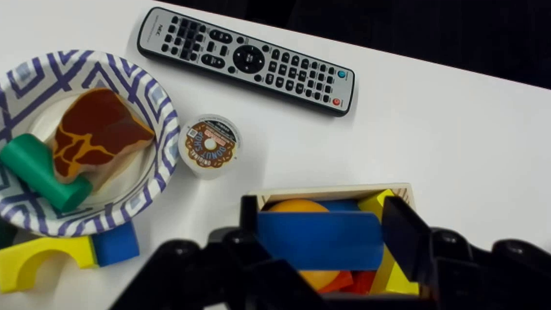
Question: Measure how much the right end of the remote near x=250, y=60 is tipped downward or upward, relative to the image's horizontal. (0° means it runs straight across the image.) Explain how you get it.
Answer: Ends: right x=354, y=94; left x=140, y=25
Result: 18° down

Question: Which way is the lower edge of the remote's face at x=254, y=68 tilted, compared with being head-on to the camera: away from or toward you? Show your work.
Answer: Normal (right, down, forward): [0.22, -0.30, -0.93]
Result: toward

